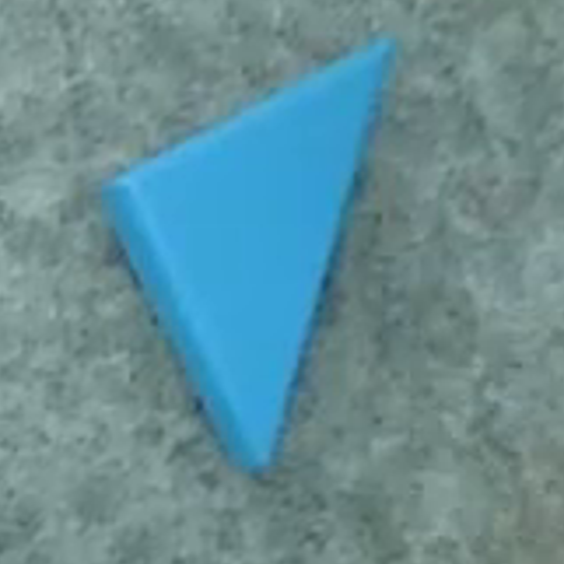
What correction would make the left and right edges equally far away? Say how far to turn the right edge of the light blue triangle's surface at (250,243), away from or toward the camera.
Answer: turn it toward the camera by 21°
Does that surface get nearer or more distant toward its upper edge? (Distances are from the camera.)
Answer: more distant
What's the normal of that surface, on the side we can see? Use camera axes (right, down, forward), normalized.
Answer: x=0.38, y=-0.16, z=-0.91
